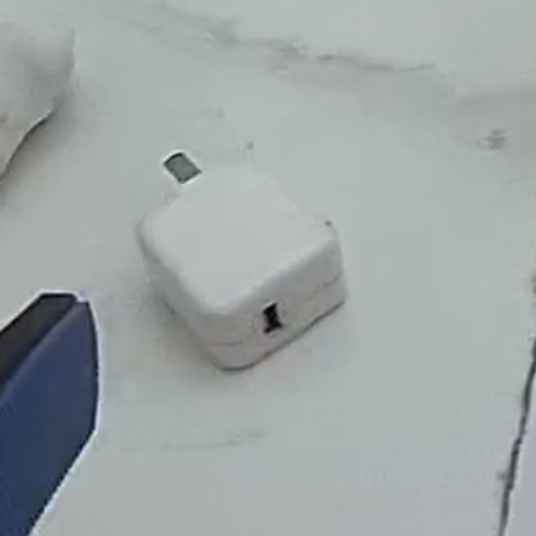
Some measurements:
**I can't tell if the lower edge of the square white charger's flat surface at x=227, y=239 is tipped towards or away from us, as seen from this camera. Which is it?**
towards

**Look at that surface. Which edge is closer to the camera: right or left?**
right

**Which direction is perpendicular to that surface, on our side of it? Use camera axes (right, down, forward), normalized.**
[-0.14, -0.56, -0.82]

